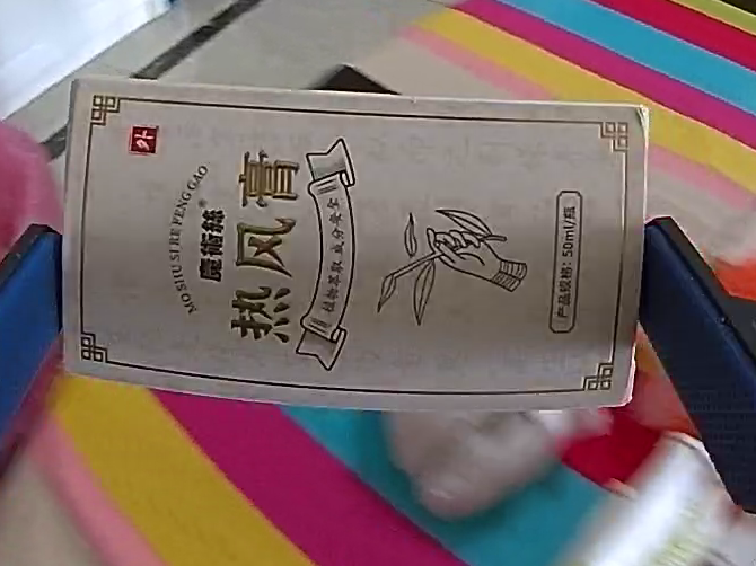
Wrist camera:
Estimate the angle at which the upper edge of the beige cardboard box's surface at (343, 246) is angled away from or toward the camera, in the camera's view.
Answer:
5 degrees toward
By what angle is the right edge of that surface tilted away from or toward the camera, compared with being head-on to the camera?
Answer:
3 degrees toward
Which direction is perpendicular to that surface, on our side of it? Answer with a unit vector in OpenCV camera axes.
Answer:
x=0.00, y=0.13, z=-0.99
